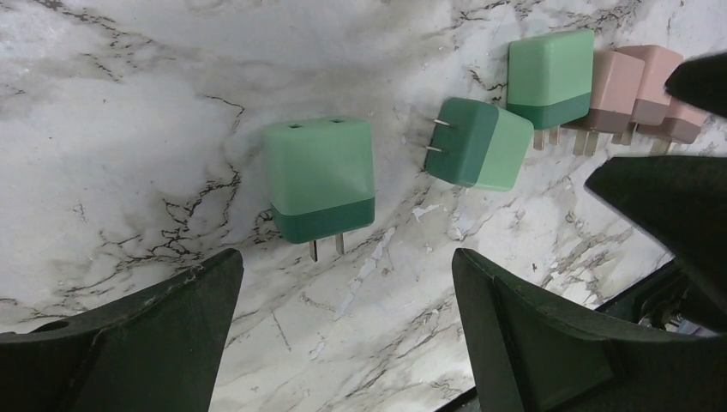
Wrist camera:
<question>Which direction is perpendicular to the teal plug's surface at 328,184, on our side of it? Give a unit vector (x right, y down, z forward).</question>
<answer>[0.45, 0.29, -0.85]</answer>
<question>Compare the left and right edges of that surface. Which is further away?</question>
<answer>the right edge</answer>
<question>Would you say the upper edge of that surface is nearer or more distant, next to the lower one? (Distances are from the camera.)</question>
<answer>nearer</answer>
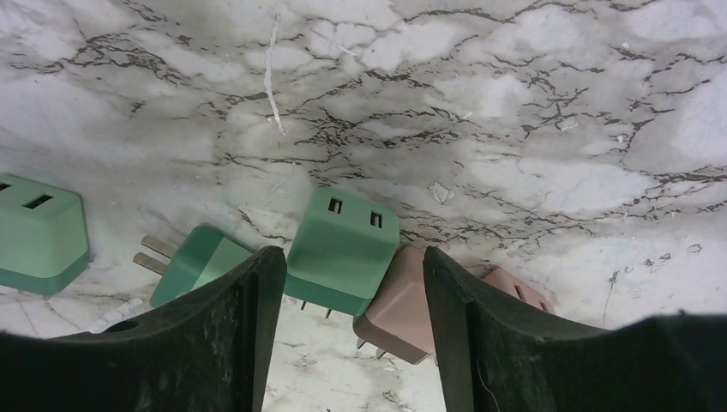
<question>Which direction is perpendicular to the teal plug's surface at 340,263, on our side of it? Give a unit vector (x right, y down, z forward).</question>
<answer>[0.03, 0.35, -0.94]</answer>
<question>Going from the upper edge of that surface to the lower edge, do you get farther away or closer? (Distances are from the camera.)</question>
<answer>farther away</answer>
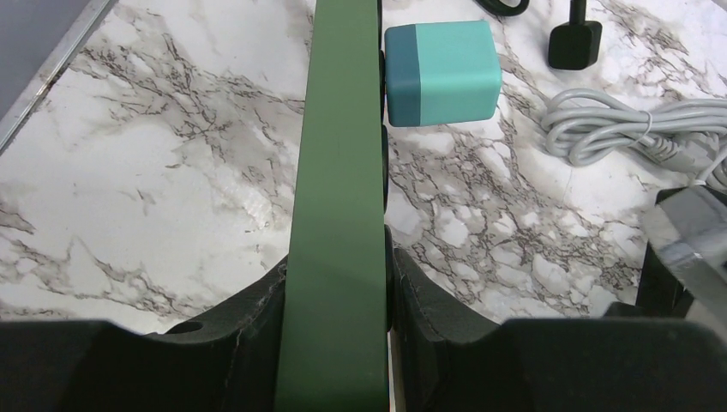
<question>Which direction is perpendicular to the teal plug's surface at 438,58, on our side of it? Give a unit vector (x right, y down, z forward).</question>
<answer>[-0.09, -0.36, -0.93]</answer>
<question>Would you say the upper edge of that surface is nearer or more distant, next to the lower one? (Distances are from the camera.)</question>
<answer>more distant</answer>
